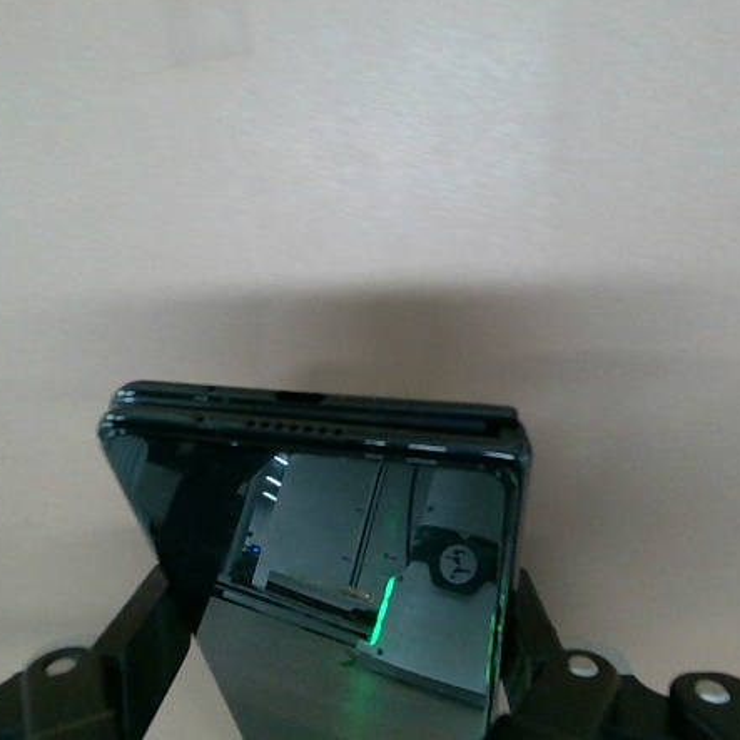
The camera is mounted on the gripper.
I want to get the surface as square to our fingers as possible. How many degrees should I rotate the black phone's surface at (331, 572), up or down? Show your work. Normal (right, down, forward): x=-0.17, y=0.58, z=-0.79
Fingers: x=0.02, y=-0.12, z=0.99
Result: turn it up by 29°
